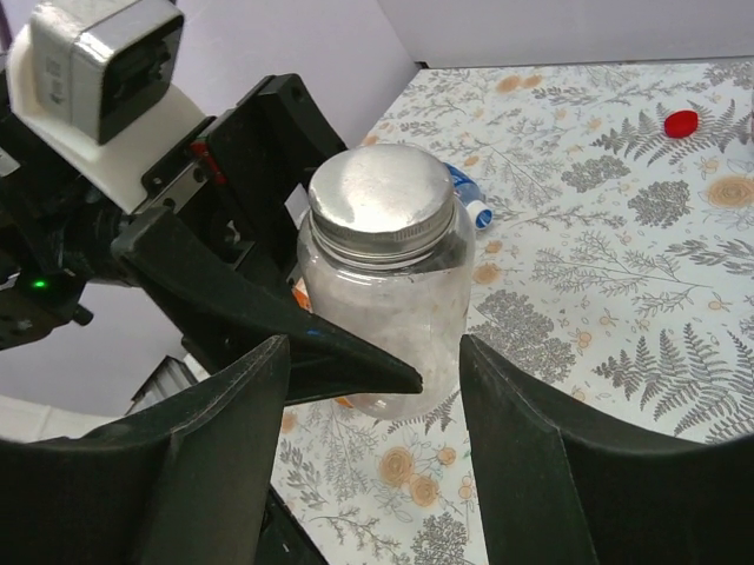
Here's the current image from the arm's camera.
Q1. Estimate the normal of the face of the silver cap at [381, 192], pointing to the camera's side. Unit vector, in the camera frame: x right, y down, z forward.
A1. (-0.09, -0.65, -0.76)

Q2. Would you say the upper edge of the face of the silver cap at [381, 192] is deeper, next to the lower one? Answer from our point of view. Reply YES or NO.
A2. YES

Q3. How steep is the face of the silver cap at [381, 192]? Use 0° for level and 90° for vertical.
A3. 26°

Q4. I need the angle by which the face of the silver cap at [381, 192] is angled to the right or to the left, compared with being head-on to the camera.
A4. 8° to the left

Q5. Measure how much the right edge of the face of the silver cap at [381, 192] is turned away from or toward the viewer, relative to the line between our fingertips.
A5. 5° toward the viewer

